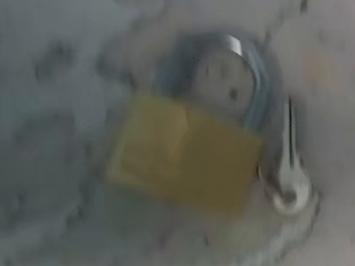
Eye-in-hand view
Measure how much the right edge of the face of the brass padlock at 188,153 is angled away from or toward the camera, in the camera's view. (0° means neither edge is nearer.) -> 7 degrees toward
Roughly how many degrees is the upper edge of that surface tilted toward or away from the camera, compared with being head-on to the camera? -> 5 degrees away
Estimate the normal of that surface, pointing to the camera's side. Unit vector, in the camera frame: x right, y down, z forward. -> x=-0.14, y=-0.12, z=-0.98
